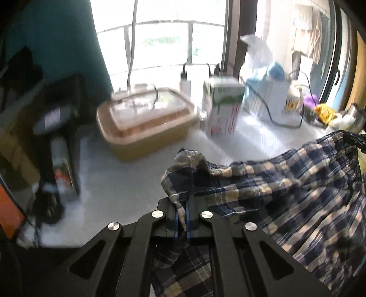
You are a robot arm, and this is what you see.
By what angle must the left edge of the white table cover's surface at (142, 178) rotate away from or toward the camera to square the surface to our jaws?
Turn it away from the camera by 1°.
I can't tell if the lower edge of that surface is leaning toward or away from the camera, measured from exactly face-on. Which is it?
Toward.
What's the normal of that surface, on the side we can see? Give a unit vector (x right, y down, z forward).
(0.03, -0.69, -0.72)
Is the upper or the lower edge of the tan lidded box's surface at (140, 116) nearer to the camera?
Lower.
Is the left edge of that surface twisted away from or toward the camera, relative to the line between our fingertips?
Toward.
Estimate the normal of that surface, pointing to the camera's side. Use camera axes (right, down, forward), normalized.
(0.18, -0.58, -0.80)
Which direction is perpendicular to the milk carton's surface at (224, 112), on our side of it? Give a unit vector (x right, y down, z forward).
(0.18, 0.72, -0.67)
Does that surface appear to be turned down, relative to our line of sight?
Yes.
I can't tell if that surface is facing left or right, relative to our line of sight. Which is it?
Right.
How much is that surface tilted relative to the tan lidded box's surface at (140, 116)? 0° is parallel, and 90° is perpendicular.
81°.
